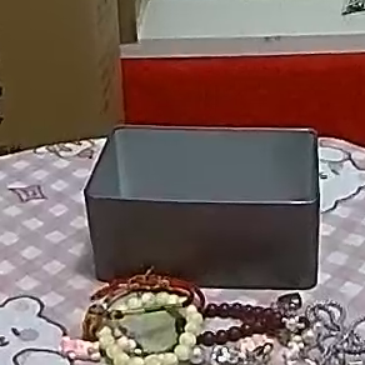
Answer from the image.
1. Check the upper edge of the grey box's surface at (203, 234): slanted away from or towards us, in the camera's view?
Towards us.
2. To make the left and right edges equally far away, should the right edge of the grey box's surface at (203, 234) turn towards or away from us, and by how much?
Turn it 7° away from us.
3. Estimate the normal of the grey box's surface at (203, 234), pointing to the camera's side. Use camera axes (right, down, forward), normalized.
(-0.12, 0.52, -0.84)
